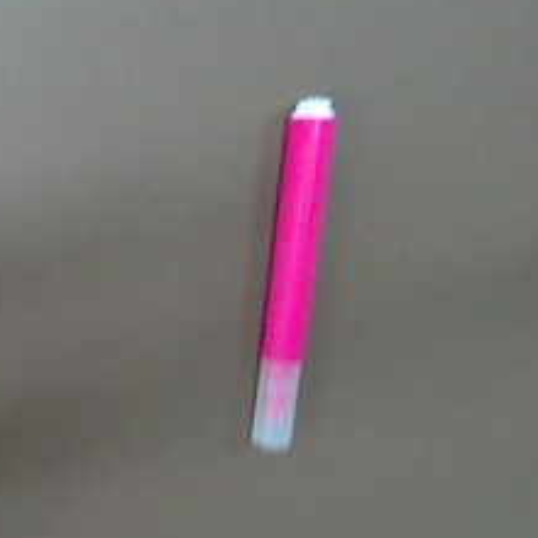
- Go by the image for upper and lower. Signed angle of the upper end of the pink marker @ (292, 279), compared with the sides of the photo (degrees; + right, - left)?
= 7
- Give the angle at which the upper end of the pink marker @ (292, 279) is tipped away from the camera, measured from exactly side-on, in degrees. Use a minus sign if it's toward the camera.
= -10
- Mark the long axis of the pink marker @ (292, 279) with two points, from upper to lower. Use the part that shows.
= (315, 98) and (269, 450)
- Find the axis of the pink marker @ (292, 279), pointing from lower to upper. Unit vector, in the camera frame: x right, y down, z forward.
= [0.08, -0.98, -0.16]
